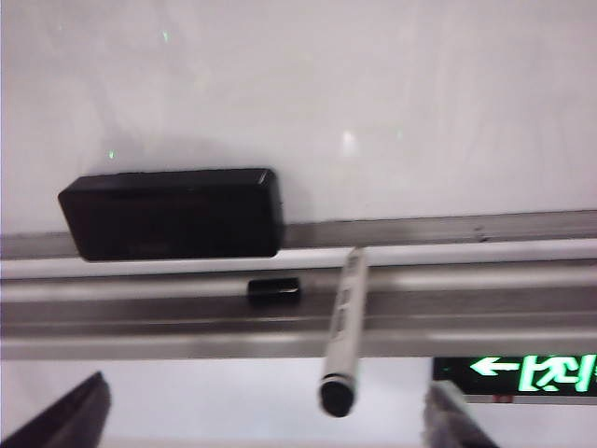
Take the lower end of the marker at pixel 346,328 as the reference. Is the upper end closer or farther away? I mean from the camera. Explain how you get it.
Ends: upper 359,248; lower 333,416
Axis, lower to upper (right, down, forward): x=0.20, y=-0.41, z=0.89
Result: Farther away
